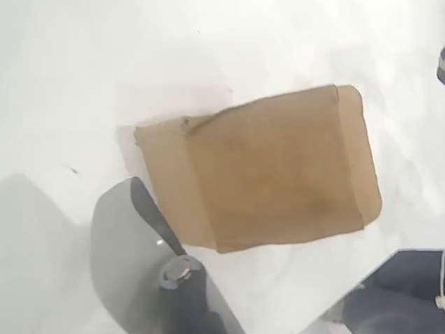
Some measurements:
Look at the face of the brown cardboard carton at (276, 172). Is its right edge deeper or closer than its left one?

Closer

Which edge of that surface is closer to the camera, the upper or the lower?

Upper

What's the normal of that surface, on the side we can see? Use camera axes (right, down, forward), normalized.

(-0.31, 0.20, -0.93)

